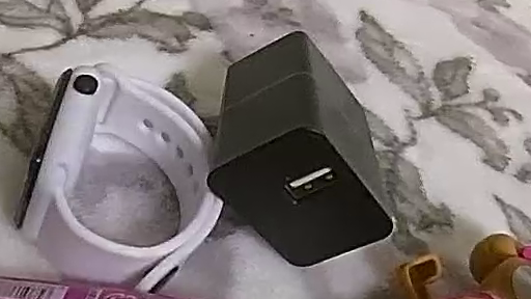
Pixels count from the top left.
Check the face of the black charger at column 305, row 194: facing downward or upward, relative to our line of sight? Downward.
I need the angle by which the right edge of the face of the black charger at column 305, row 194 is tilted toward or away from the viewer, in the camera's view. Away from the viewer by 4 degrees.
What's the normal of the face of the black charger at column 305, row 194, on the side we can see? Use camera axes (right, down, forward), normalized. x=0.01, y=0.61, z=-0.79
